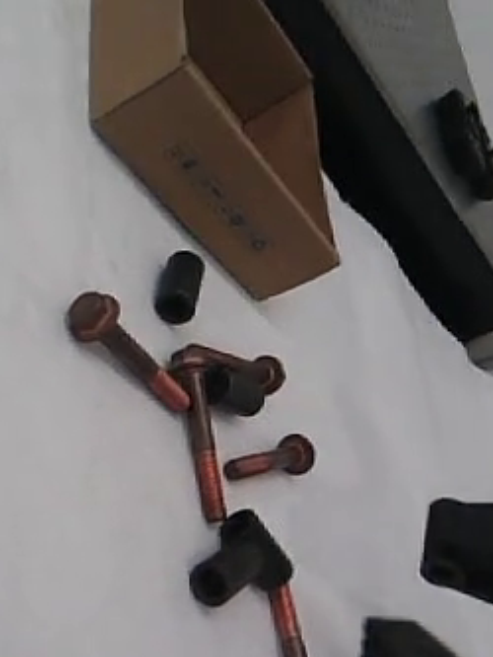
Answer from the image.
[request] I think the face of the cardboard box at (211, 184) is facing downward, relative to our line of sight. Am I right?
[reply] yes
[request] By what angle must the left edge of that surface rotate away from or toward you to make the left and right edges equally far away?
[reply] turn it 5° away from me
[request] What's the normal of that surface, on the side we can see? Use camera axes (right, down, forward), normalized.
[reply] (0.08, 0.77, -0.63)
